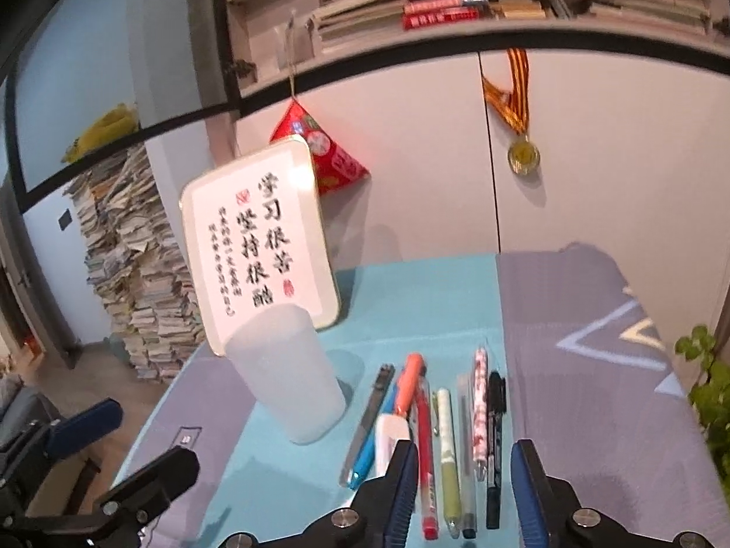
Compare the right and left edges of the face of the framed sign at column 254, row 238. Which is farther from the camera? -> left
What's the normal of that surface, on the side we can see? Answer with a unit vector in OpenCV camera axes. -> (-0.12, 0.01, -0.99)
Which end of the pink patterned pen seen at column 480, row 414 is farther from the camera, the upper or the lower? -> upper
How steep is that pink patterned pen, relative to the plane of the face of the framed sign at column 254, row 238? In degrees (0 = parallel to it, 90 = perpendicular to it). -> 60°
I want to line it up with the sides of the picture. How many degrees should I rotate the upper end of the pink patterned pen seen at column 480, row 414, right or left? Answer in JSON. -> {"turn": "none", "degrees": 0}
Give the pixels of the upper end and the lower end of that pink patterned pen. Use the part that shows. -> column 480, row 347 and column 479, row 481
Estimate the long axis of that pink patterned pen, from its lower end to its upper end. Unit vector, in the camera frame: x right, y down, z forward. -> (0.25, -0.49, 0.83)
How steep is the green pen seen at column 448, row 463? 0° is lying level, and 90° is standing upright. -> 0°
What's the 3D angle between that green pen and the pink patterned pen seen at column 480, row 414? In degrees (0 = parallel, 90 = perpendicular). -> 7°
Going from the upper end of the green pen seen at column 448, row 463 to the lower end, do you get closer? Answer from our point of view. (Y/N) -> Y
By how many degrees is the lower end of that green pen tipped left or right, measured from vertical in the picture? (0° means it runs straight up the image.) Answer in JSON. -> {"direction": "right", "degrees": 4}
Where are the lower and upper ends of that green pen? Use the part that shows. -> column 454, row 538 and column 443, row 388
